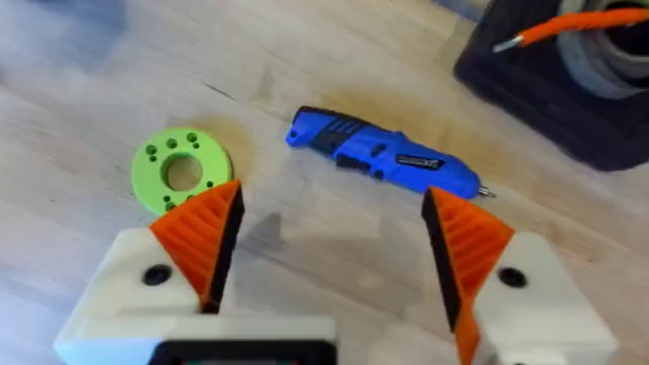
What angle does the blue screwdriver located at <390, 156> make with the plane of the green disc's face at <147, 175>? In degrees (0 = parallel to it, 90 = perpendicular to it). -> 4 degrees
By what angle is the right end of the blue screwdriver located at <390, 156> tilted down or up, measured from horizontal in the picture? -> down by 20 degrees
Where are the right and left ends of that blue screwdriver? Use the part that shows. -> <495, 195> and <292, 121>
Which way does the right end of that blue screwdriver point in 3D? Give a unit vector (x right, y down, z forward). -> [0.94, 0.34, 0.02]
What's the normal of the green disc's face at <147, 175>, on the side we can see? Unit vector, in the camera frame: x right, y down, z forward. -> [0.16, -0.15, -0.98]
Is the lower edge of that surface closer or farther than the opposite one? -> closer
